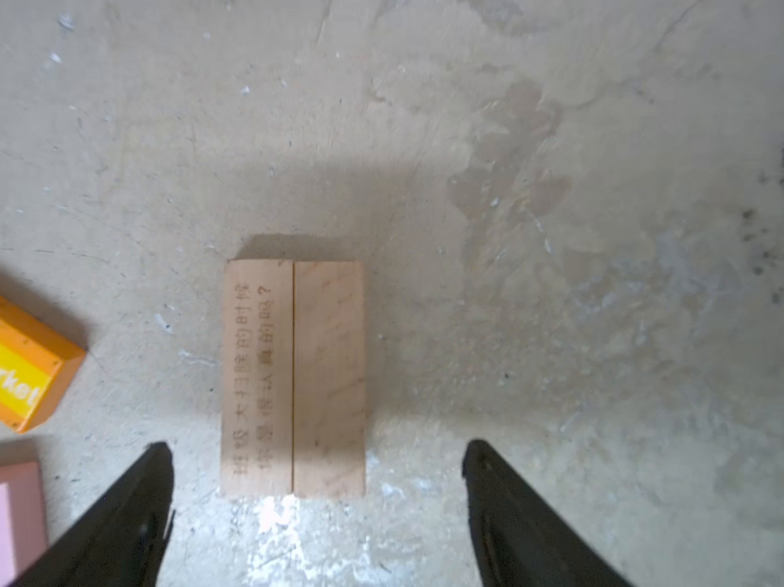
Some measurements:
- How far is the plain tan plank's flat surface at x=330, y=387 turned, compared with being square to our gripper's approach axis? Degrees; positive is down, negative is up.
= -31
